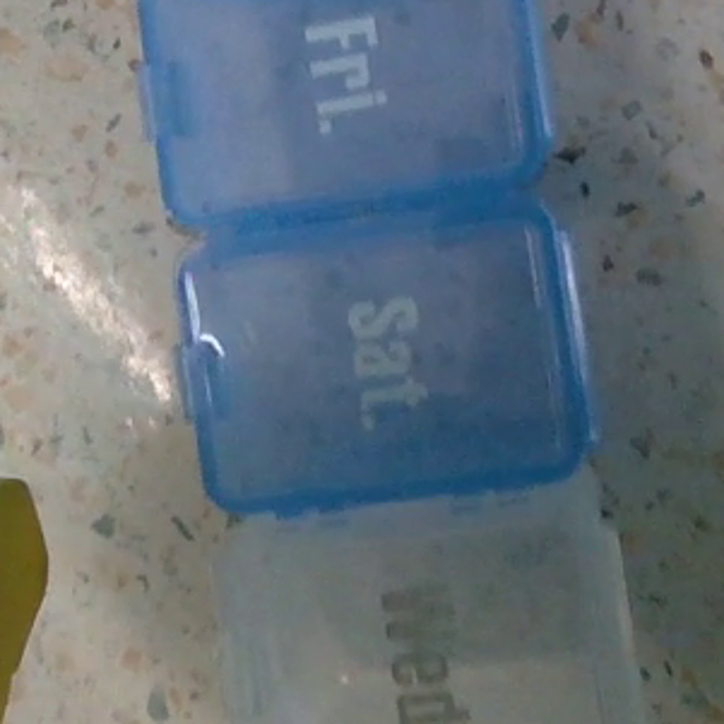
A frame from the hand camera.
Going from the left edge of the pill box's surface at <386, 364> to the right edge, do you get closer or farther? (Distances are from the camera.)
Closer.
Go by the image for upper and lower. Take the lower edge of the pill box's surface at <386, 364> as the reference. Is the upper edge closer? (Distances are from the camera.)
Yes.
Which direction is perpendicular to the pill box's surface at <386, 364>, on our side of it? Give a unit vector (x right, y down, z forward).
[-0.22, 0.17, -0.96]
